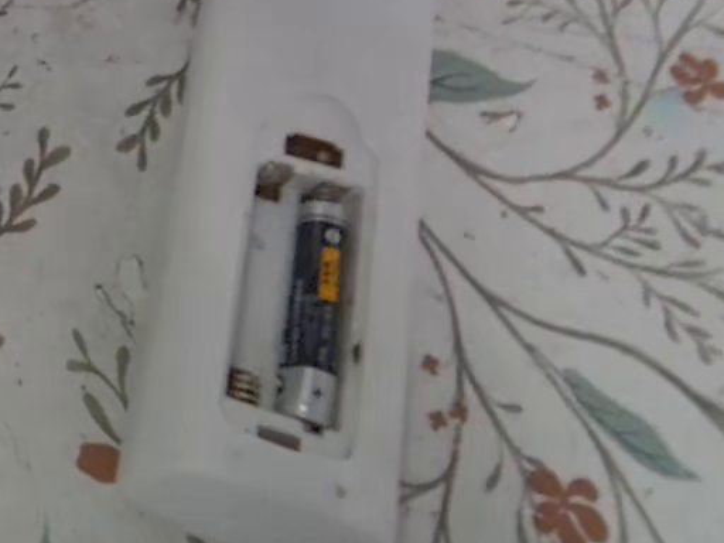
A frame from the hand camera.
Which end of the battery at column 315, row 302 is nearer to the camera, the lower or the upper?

lower

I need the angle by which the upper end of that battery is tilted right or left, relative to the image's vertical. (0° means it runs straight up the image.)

6 deg right

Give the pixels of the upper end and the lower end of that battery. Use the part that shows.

column 329, row 182 and column 301, row 424

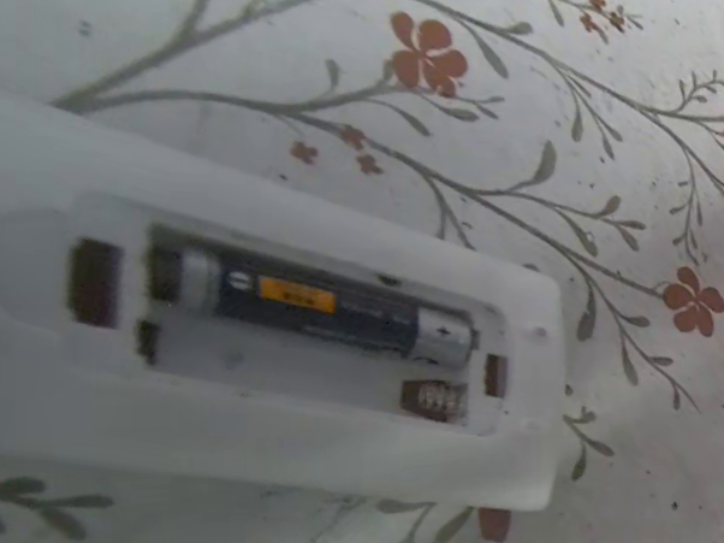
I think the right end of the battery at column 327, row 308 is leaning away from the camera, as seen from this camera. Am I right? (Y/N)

Y

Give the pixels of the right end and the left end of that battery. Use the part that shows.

column 475, row 346 and column 148, row 263

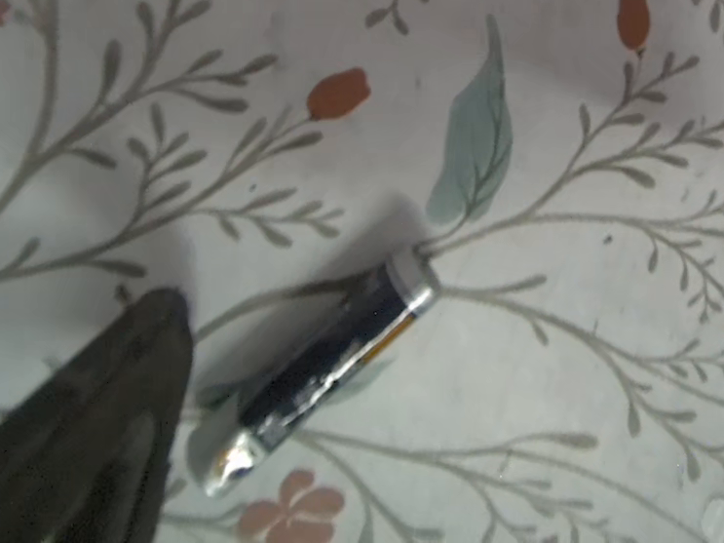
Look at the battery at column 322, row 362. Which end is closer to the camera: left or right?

right

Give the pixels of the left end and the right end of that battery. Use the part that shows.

column 197, row 481 and column 426, row 263

